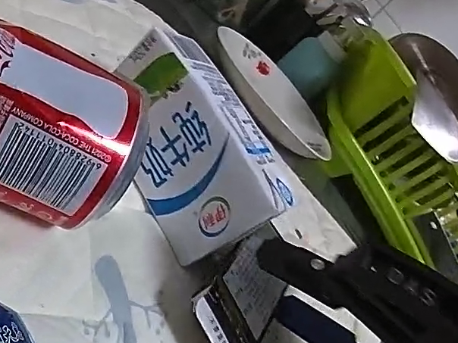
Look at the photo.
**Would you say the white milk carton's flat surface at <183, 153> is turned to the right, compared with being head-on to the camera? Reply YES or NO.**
NO

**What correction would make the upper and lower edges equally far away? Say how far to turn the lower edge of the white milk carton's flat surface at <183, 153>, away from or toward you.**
Turn it 2 degrees toward me.

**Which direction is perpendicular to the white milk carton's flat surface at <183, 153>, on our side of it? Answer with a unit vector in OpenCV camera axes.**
[-0.40, 0.06, -0.92]

